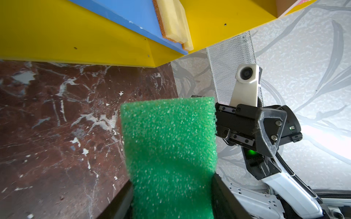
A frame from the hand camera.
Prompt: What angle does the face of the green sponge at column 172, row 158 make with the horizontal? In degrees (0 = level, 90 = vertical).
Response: 61°

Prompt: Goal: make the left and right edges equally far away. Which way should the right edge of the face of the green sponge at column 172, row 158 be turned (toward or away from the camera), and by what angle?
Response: turn it 5° toward the camera

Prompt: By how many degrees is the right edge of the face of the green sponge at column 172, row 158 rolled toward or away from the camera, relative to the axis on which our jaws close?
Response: 5° away

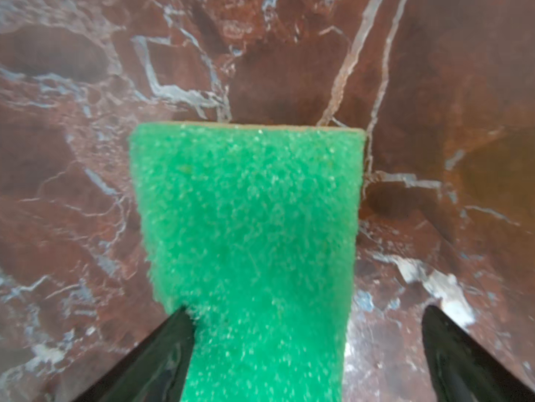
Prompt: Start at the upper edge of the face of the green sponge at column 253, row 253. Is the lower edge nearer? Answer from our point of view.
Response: nope

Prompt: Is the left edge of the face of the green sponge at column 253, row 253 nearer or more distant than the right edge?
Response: more distant

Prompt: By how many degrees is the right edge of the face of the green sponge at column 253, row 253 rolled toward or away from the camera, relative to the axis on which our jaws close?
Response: 1° toward

